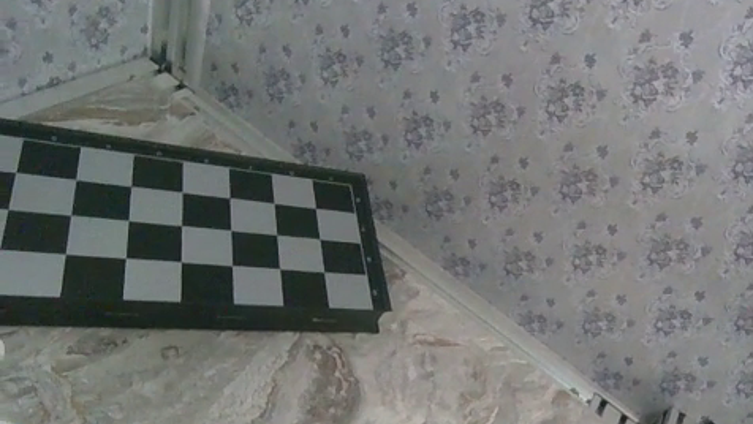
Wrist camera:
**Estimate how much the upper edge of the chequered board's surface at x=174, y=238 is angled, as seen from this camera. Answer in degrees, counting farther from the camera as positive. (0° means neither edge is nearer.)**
39

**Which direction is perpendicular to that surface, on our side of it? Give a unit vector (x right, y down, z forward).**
x=0.31, y=-0.66, z=-0.69

